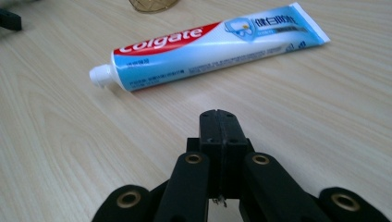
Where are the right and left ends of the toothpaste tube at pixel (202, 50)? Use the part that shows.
(328, 16) and (91, 81)
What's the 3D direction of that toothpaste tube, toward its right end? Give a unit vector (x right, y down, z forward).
[0.95, -0.29, 0.09]
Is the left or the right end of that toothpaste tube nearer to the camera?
the left end
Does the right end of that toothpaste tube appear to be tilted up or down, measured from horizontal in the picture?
up
